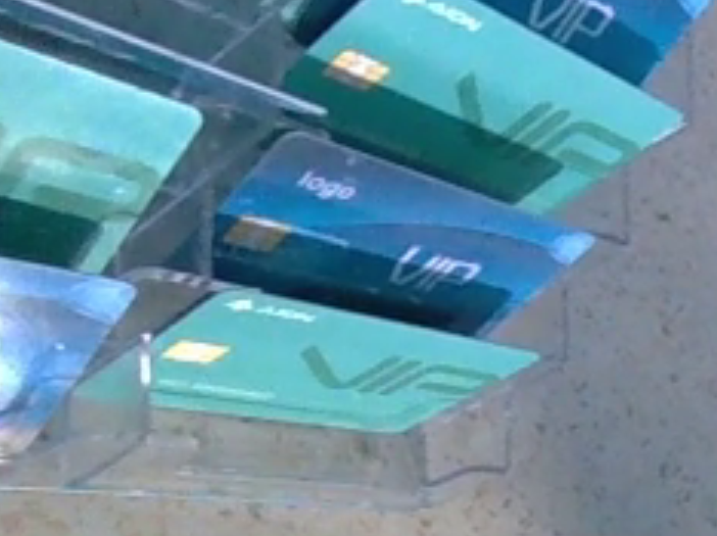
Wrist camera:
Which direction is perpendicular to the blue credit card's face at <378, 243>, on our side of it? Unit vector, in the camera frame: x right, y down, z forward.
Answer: x=0.28, y=0.78, z=-0.56
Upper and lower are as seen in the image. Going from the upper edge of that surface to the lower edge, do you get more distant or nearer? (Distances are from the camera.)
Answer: More distant
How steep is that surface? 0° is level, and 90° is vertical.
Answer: 68 degrees
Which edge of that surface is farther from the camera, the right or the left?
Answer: Right
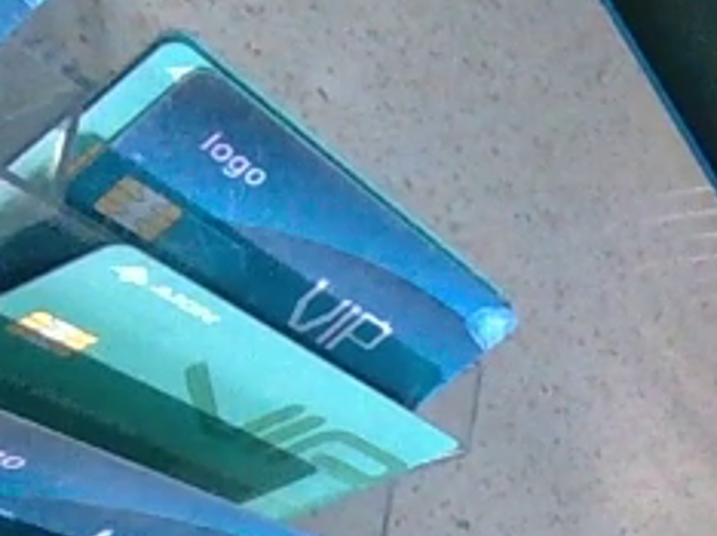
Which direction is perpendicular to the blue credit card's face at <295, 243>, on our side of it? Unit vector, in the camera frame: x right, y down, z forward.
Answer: x=0.36, y=0.58, z=-0.73
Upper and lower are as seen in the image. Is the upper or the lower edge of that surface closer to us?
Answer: Upper
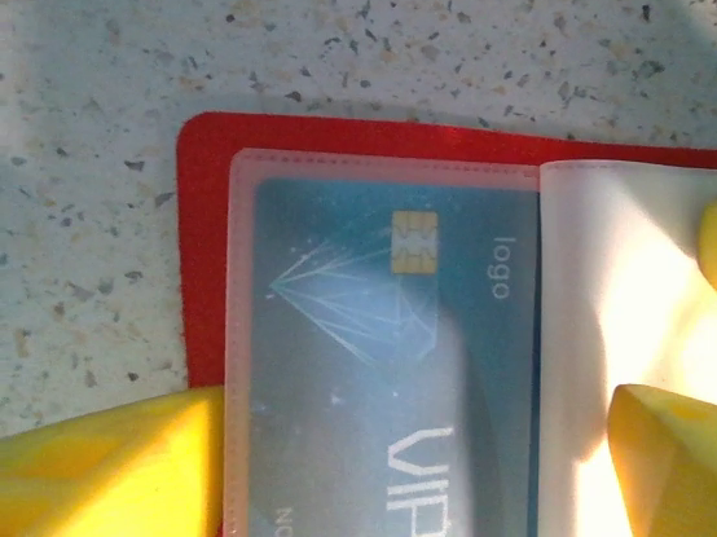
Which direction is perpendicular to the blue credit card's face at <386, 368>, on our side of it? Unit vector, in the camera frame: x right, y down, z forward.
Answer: x=0.10, y=0.06, z=-0.99
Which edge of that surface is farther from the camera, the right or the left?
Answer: Right
